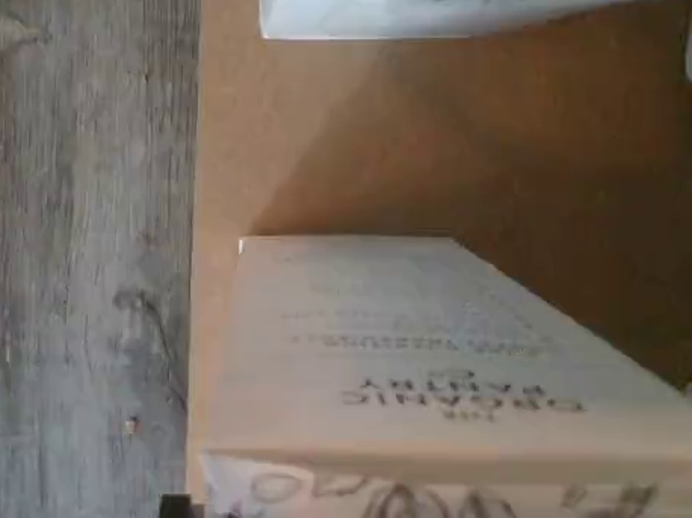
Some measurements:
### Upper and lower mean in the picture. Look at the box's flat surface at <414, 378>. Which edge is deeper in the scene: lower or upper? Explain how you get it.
Normal (right, down, forward): [0.01, -0.99, -0.16]
Result: Upper

